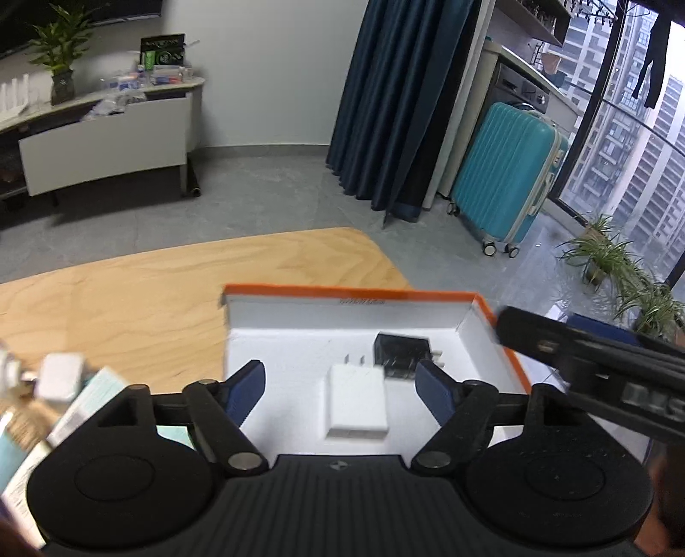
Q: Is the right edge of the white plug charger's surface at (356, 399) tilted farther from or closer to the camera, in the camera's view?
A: farther
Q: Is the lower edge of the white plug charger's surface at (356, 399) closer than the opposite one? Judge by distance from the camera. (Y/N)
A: Y
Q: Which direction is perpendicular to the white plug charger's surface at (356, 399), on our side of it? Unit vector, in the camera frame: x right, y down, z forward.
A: [0.17, -0.73, -0.66]
